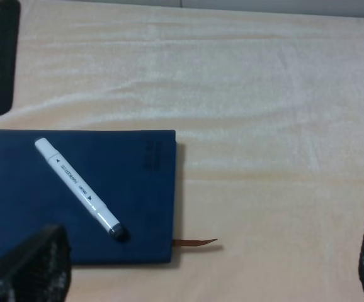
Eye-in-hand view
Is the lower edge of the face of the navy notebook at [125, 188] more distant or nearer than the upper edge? nearer
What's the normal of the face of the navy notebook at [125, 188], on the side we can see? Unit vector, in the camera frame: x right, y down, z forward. [-0.04, -0.59, -0.81]
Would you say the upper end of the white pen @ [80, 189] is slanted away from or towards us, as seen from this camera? away
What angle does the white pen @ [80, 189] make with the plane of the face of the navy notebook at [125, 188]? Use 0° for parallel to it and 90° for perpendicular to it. 1°
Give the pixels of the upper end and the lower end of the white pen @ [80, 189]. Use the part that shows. [37, 139] and [121, 237]
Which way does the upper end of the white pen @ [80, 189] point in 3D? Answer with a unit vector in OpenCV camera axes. [-0.65, -0.59, 0.47]
